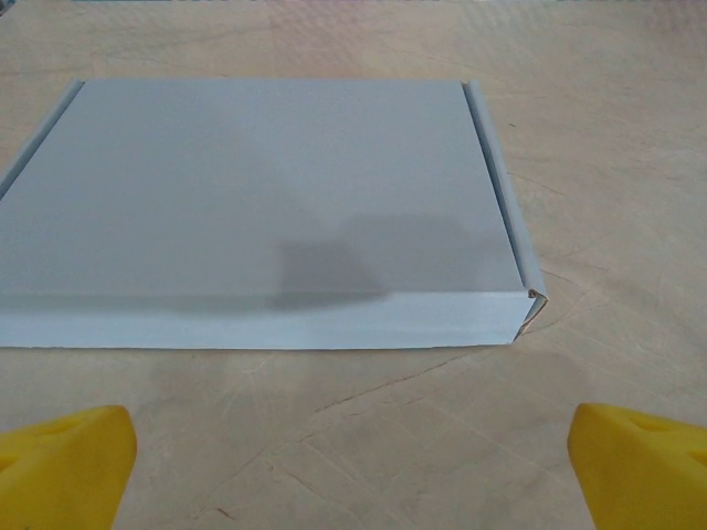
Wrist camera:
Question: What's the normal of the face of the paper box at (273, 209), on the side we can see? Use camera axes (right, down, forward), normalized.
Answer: x=0.02, y=-0.61, z=-0.80

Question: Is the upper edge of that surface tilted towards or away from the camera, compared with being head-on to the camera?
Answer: Away.

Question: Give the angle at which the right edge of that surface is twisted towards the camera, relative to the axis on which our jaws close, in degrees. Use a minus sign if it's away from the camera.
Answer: -1

